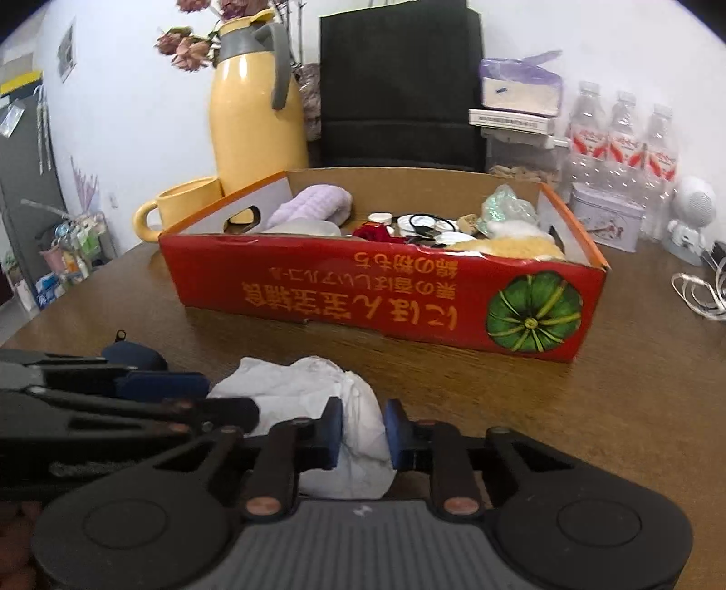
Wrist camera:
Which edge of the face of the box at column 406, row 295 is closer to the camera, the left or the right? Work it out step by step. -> Normal (right, down, forward): x=-0.31, y=0.55, z=-0.78
Result: The right edge.
